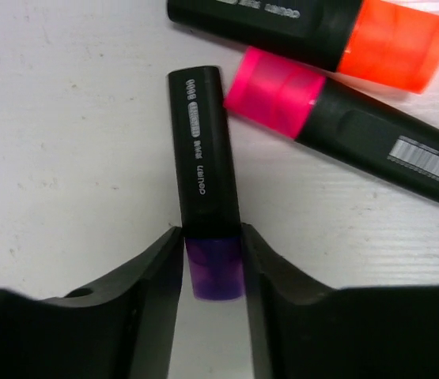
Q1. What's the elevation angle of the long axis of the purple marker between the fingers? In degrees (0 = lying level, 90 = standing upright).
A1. 6°.

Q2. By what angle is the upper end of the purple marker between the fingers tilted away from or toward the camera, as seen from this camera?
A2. Toward the camera by 6°.

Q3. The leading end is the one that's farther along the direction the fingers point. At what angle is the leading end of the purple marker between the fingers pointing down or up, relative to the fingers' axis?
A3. Up by 47°.

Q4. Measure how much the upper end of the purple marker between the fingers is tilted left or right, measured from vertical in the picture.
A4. Left by 7°.

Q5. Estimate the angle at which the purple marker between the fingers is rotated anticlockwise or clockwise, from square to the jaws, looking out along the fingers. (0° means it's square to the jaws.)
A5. Anticlockwise by 8°.

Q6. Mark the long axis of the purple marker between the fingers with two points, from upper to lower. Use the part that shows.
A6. (191, 67) and (221, 300)

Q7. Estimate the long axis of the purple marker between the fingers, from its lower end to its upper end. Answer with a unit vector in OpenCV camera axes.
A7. x=-0.12, y=-0.99, z=-0.12

